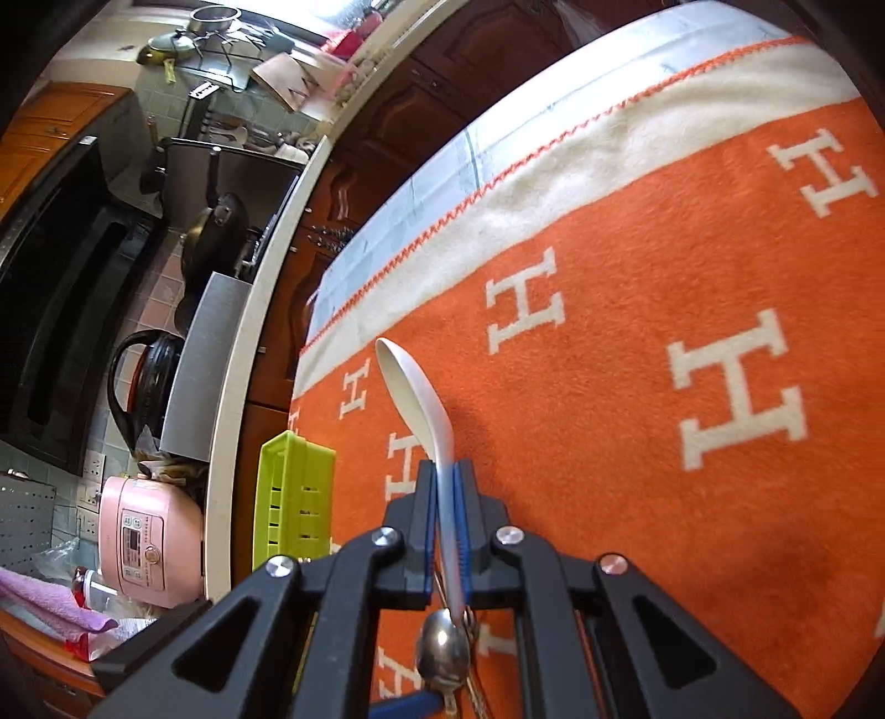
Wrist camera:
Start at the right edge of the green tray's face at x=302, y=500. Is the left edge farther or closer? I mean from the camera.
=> closer
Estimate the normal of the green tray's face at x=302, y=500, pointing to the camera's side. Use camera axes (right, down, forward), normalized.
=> [0.76, -0.27, -0.59]
